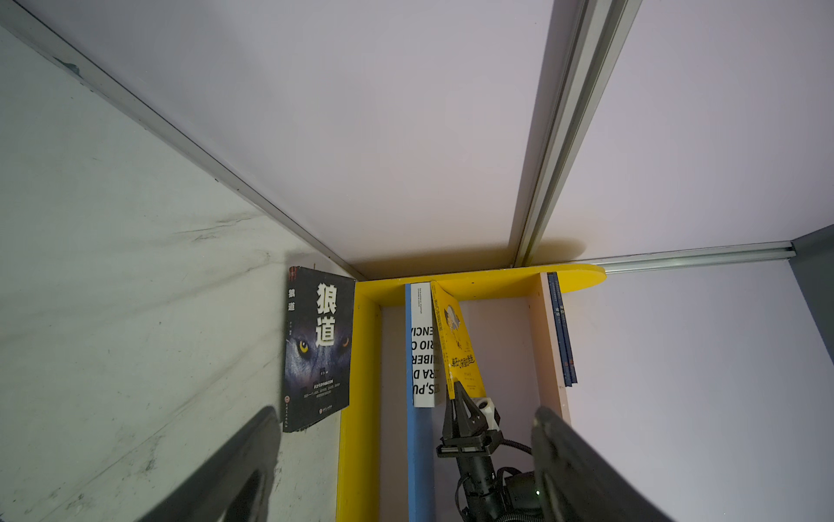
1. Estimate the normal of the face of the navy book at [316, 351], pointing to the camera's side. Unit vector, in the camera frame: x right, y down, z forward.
(0.94, -0.09, -0.33)
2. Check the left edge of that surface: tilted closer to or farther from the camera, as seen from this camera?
closer
